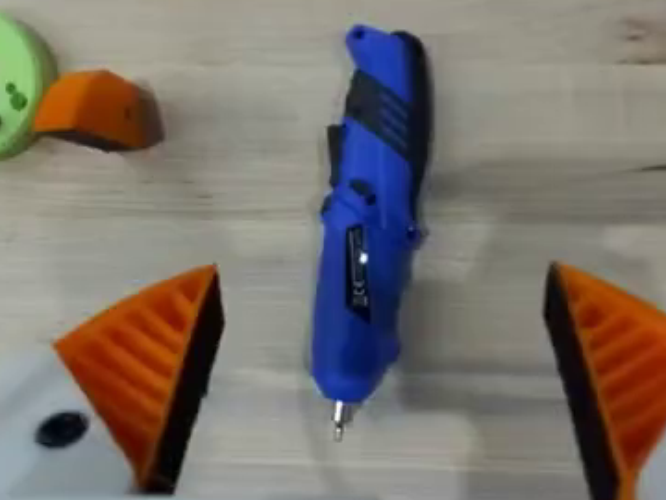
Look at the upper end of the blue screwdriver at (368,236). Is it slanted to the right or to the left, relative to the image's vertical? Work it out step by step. Ends: upper (397,30); lower (339,440)
Result: Right
